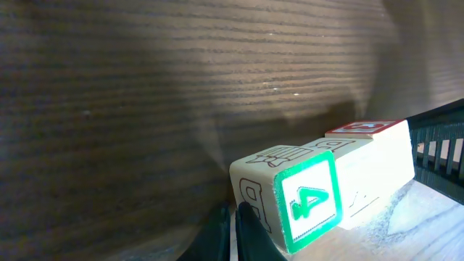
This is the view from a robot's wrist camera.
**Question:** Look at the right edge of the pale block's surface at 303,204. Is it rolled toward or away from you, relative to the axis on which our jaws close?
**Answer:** away

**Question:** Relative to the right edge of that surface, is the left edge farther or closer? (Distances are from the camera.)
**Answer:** closer

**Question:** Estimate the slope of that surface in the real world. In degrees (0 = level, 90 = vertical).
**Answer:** 6°

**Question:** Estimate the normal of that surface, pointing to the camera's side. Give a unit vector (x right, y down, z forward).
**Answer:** x=0.40, y=-0.01, z=-0.92

